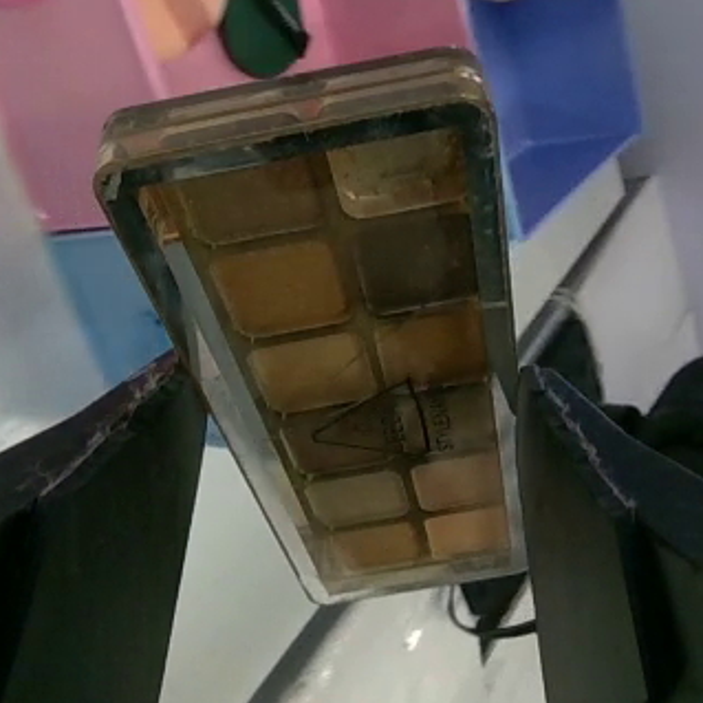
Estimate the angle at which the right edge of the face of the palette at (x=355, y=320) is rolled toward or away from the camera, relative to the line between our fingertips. 3 deg away
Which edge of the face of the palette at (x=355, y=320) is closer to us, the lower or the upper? Upper
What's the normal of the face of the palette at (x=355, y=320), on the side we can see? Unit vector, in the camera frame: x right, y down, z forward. [0.01, 0.74, -0.67]
